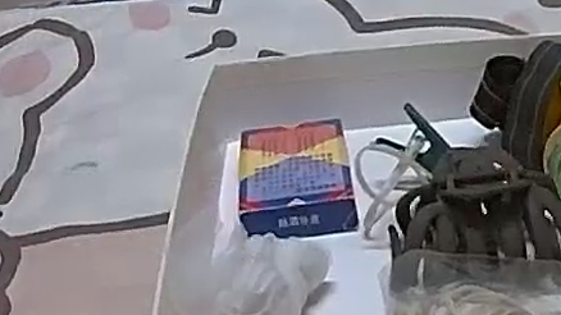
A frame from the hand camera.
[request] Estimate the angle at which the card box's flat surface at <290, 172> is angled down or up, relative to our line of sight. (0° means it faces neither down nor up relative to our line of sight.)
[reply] 59 deg up
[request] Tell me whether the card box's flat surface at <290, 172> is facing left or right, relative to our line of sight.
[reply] left
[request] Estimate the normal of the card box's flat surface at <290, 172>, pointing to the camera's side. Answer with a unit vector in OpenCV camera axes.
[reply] (-0.14, -0.86, -0.49)
